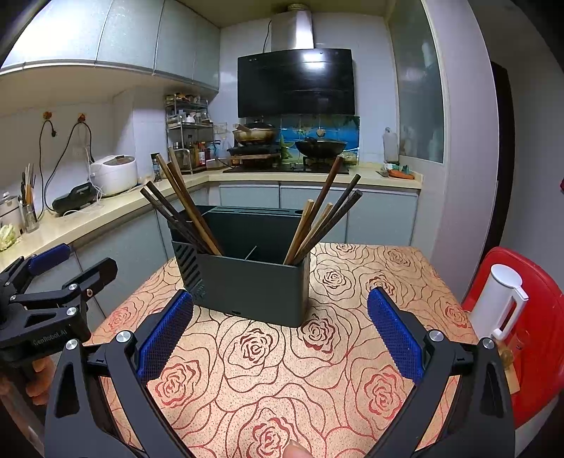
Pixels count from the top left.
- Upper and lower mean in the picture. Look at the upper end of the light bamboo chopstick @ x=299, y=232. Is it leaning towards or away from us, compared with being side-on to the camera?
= Towards
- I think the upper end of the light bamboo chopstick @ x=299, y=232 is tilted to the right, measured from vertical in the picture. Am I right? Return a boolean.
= True
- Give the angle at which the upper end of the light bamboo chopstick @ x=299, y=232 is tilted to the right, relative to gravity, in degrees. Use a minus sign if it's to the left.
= 17
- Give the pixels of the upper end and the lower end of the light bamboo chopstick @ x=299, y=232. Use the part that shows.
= x=311, y=199 and x=286, y=265
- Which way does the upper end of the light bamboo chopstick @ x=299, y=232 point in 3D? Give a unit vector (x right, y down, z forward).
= [0.25, -0.81, -0.52]
